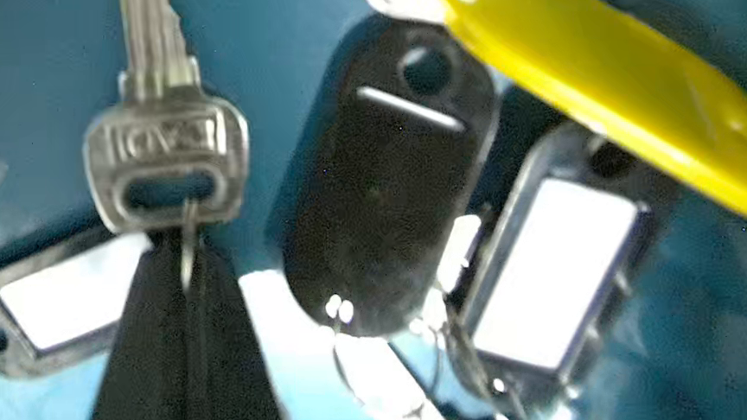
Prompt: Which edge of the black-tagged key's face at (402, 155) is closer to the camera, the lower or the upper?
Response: upper

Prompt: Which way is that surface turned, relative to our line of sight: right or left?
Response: right

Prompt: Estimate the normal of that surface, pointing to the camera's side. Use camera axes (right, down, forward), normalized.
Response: [0.21, 0.40, -0.89]

